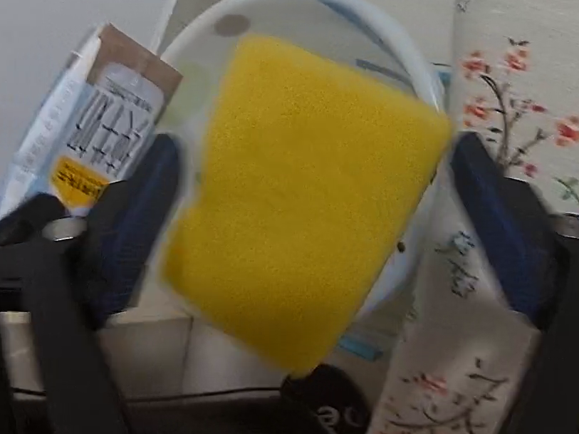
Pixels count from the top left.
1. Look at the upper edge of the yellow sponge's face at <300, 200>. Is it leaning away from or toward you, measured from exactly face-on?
toward
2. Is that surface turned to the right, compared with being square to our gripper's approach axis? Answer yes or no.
no
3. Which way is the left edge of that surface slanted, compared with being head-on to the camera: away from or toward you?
away
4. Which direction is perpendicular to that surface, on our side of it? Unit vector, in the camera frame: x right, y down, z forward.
[-0.27, 0.24, -0.93]
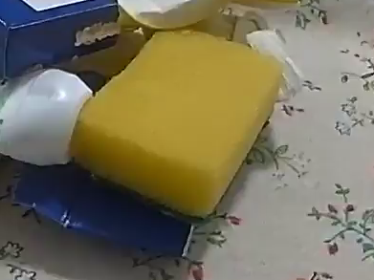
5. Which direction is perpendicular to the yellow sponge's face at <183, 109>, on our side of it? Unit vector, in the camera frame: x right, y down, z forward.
[0.16, -0.71, -0.68]
